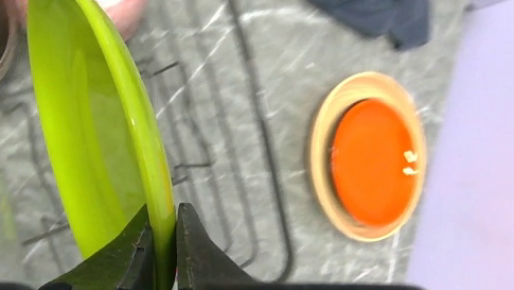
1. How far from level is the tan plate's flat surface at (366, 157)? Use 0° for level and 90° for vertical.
5°.
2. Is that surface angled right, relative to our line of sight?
Yes.
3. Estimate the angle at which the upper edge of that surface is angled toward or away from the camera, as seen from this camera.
3° away from the camera.
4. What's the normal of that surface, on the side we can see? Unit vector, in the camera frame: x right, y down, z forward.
[0.55, -0.06, -0.83]
